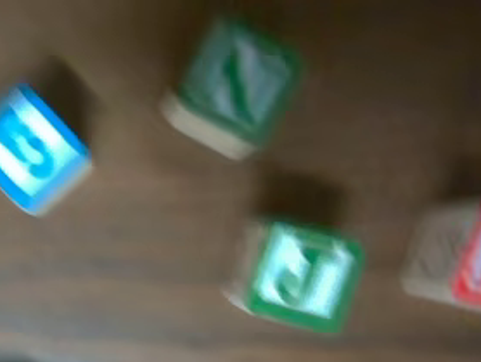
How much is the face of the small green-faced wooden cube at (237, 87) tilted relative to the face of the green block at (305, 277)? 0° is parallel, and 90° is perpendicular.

2°

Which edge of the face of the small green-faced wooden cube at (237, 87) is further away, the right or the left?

right

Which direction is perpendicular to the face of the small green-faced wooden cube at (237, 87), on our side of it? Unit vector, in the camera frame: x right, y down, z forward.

x=0.21, y=-0.06, z=-0.97

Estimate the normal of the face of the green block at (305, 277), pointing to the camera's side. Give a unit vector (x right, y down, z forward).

x=0.21, y=-0.09, z=-0.97

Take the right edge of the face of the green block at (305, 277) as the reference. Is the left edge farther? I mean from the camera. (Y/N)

N

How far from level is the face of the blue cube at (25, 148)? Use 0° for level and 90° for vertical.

1°

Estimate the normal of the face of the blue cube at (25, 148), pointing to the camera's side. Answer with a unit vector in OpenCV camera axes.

x=0.22, y=-0.06, z=-0.97

